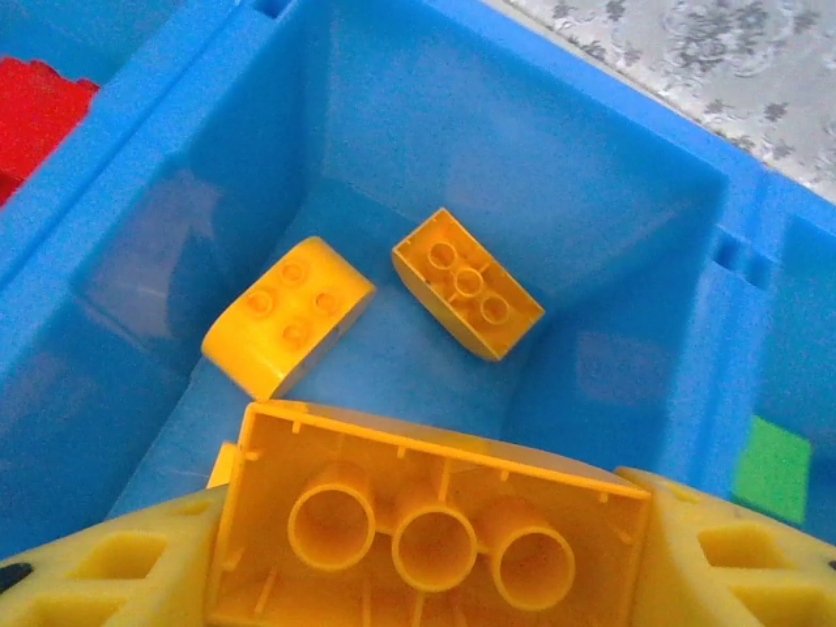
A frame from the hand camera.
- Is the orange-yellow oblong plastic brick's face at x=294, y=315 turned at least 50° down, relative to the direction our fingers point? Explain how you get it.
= Normal (right, down, forward): x=0.26, y=-0.25, z=-0.93
Fingers: x=0.00, y=-0.43, z=0.91
Result: No.
